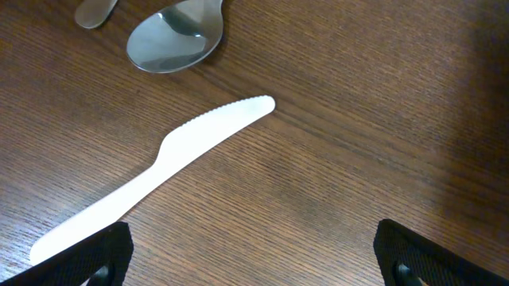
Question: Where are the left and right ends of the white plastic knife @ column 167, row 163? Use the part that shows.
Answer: column 32, row 264 and column 266, row 89

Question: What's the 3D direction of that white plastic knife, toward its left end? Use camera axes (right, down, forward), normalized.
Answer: x=-0.80, y=0.60, z=-0.02

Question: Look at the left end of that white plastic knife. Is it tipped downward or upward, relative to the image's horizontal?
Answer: Down.

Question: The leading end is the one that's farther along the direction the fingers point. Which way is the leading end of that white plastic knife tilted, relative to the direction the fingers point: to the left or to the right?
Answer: Right.

